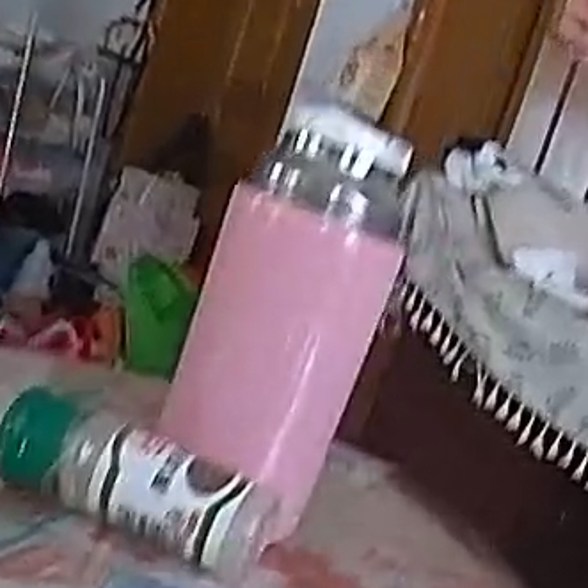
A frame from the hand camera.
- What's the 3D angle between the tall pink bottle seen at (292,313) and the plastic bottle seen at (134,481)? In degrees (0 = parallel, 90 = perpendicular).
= 88 degrees
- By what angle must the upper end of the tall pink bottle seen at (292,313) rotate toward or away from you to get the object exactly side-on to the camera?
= Turn it 5 degrees away from me
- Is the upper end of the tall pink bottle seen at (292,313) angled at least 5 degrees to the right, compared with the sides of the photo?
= Yes
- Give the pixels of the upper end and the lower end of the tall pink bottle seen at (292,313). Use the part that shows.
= (358,115) and (219,513)
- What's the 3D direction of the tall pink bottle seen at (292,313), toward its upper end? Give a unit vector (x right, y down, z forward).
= (0.35, -0.93, -0.07)
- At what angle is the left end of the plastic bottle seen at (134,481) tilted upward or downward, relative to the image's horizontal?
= 25 degrees up
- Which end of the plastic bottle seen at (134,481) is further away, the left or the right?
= Left
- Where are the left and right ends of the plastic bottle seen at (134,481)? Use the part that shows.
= (1,422) and (264,547)
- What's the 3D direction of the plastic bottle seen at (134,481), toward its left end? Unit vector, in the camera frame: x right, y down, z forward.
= (-0.90, -0.39, 0.18)
